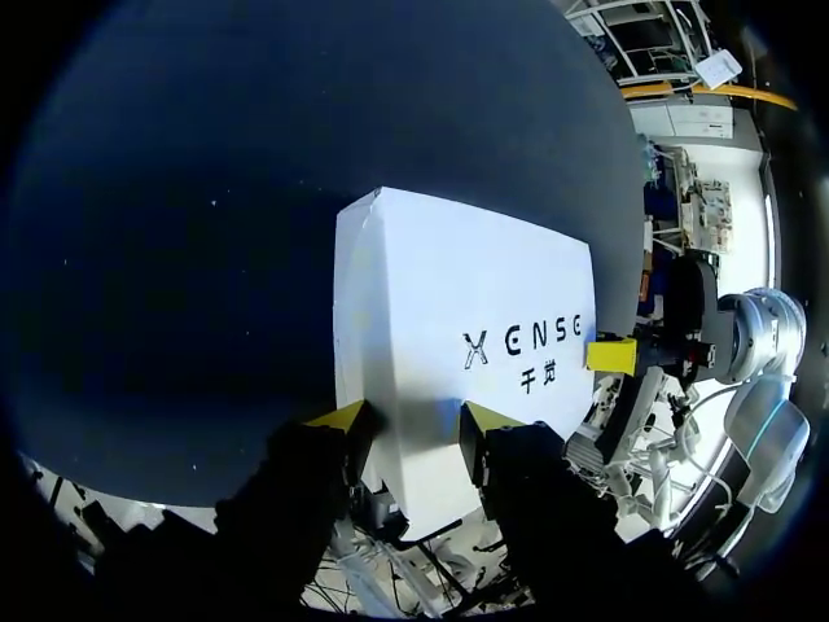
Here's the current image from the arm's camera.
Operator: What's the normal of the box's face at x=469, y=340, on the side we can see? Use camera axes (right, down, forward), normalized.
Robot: [0.55, -0.01, -0.84]
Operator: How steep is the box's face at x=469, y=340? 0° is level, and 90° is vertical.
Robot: 12 deg.
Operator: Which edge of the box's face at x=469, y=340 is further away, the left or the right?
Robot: Right.
